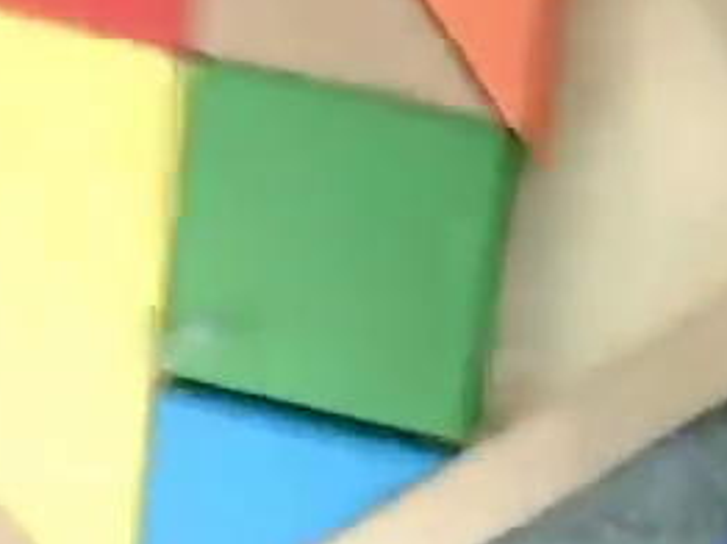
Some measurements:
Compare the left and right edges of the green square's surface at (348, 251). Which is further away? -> Left
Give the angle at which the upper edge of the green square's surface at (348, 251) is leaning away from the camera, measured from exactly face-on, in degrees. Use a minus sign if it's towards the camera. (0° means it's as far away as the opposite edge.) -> -2
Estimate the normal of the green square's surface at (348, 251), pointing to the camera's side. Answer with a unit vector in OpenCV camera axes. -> x=-0.34, y=0.05, z=-0.94
